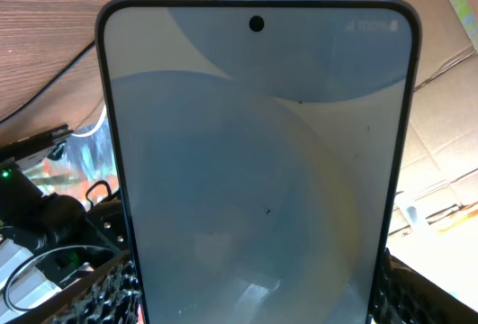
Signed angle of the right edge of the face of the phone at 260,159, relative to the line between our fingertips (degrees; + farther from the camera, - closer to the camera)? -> -1
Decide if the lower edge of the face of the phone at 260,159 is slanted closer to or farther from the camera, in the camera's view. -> Farther
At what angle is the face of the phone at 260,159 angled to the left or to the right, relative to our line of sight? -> Left by 1 degree
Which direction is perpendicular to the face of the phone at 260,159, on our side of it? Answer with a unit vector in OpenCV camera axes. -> (-0.09, 0.33, -0.94)
